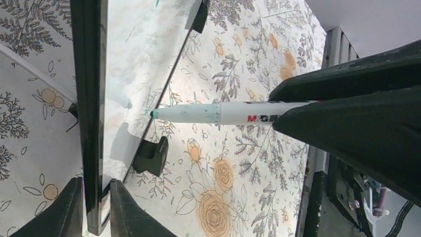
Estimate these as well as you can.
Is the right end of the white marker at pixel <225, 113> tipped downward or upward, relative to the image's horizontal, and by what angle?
2 degrees up.
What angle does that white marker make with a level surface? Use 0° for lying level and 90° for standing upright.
58 degrees.
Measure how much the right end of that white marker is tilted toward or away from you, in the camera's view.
6 degrees toward.
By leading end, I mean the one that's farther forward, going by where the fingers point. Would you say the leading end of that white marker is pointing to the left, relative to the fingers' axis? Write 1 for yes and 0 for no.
1
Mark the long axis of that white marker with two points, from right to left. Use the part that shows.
<311, 109> and <151, 116>
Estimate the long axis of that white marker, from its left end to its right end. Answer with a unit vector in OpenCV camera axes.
[0.99, -0.03, -0.14]
